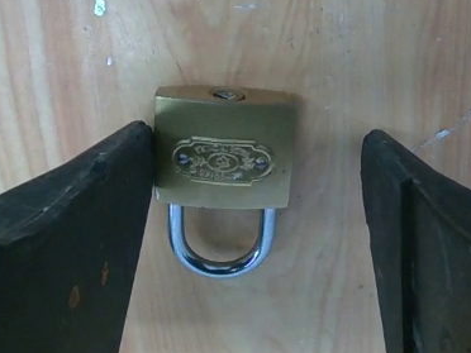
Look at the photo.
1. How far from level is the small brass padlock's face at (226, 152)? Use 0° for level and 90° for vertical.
4°
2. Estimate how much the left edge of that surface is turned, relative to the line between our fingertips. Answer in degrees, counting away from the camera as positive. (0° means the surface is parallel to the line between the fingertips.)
-1
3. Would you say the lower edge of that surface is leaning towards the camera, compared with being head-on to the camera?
No
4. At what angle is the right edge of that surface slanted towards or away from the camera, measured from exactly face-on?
Towards by 5°
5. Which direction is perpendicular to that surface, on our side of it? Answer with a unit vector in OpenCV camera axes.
[-0.06, 0.44, -0.90]
